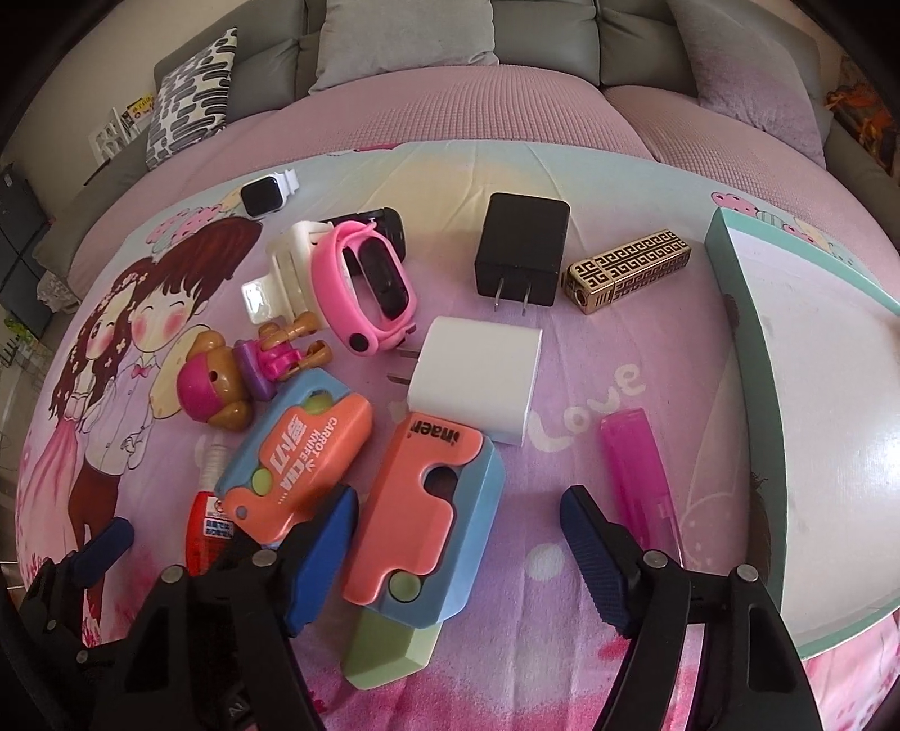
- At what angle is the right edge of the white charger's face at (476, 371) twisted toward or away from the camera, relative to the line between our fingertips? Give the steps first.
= Normal (right, down, forward): [-0.19, -0.46, -0.87]
Line between the fingertips: [1.00, 0.00, -0.02]
Result: 10 deg toward.
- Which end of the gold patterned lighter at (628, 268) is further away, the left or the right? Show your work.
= Ends: left (567, 297); right (688, 242)
Axis, right to left (right, down, forward): [-0.88, 0.46, -0.11]
Result: Right.
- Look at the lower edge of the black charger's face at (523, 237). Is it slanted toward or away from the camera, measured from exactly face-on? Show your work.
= Normal (right, down, forward): [-0.15, -0.40, -0.90]
Result: Toward.
